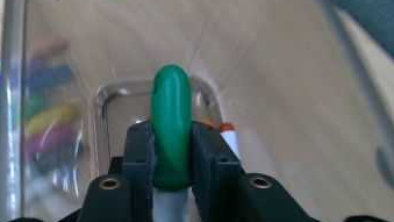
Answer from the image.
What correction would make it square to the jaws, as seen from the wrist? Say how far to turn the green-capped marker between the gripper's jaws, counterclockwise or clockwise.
0 degrees
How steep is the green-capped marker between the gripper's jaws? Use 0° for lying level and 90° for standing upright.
5 degrees
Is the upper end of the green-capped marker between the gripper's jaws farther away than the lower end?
Yes
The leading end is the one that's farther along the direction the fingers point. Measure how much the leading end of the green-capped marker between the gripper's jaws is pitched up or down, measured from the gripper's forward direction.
59 degrees up
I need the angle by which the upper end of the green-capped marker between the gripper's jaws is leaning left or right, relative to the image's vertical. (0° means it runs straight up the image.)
1 degree left
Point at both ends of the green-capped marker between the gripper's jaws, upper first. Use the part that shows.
(172, 65) and (174, 190)
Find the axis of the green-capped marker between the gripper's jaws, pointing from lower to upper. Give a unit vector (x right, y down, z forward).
(-0.04, -0.96, 0.28)
